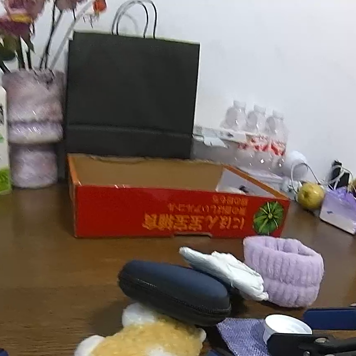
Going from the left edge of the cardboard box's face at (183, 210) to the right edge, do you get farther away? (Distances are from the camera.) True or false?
True
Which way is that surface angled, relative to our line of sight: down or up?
Down
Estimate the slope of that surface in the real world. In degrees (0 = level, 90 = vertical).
88 deg
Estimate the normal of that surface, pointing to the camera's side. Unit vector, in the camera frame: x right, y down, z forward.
(0.34, 0.29, -0.90)
